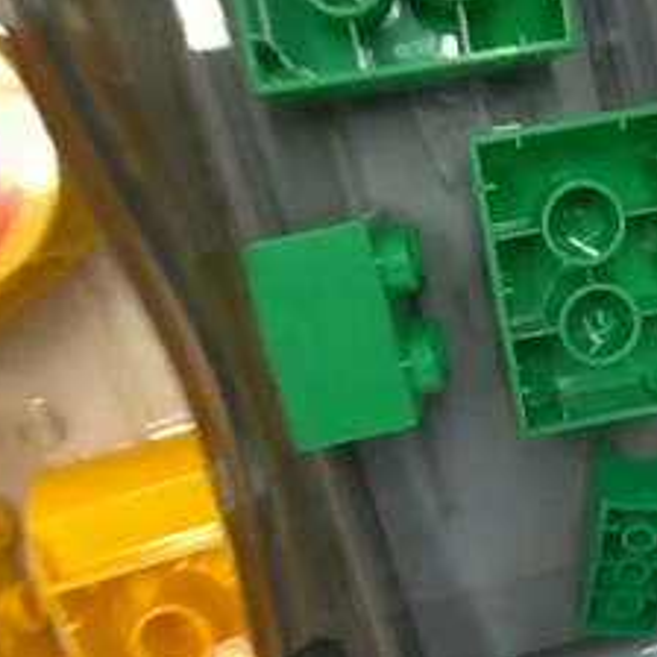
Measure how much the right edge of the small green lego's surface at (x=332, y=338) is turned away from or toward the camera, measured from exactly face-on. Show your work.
Normal (right, down, forward): x=-0.09, y=0.16, z=-0.98
Result: 5 degrees toward
